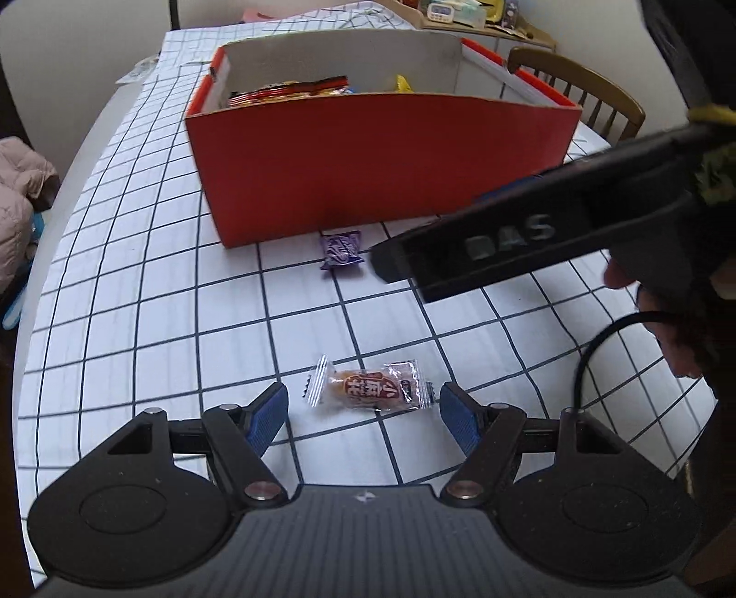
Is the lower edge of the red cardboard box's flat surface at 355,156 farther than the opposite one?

yes

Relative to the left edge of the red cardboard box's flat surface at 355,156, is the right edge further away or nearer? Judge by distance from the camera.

further away

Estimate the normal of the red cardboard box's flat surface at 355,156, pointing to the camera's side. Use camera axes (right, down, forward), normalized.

x=0.23, y=0.84, z=-0.49

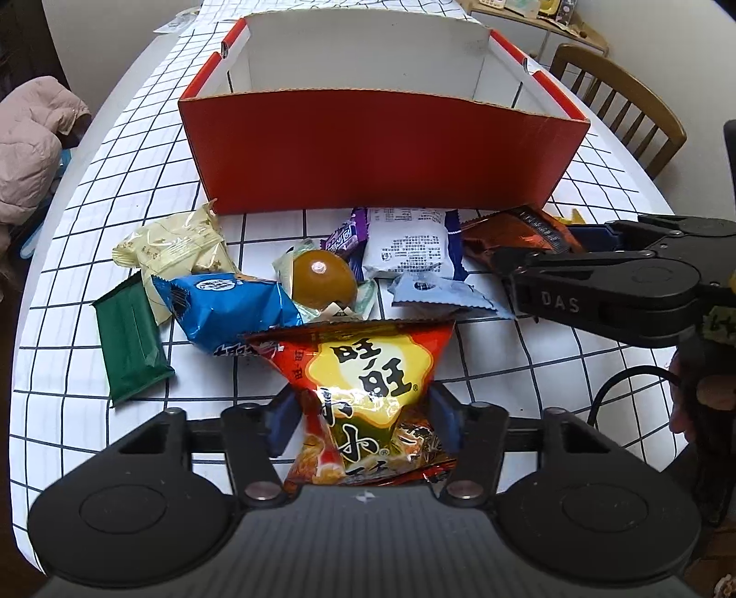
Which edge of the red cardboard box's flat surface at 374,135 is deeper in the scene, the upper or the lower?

lower

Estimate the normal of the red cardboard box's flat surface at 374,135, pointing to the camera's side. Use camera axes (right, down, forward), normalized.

x=0.07, y=0.91, z=-0.41

